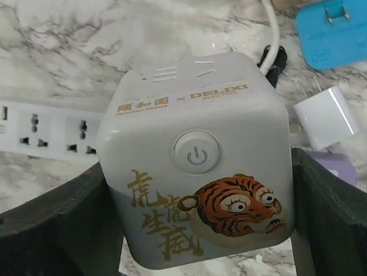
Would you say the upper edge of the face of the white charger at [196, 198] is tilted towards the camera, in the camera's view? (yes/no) Yes.
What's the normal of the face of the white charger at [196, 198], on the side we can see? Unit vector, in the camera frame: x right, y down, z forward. x=-0.03, y=0.43, z=-0.90
